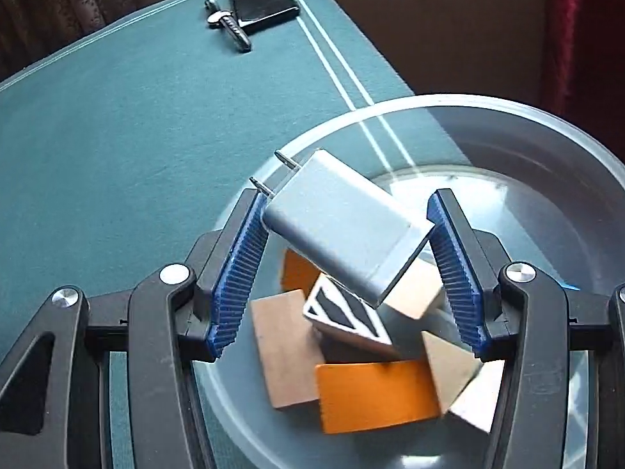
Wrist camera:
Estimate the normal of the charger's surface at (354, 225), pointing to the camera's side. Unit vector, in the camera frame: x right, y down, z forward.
x=-0.16, y=-0.34, z=-0.93
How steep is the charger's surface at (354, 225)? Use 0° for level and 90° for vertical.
12°
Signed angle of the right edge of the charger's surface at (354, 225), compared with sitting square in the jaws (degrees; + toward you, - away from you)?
4
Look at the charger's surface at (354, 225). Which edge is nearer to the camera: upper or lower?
the lower edge
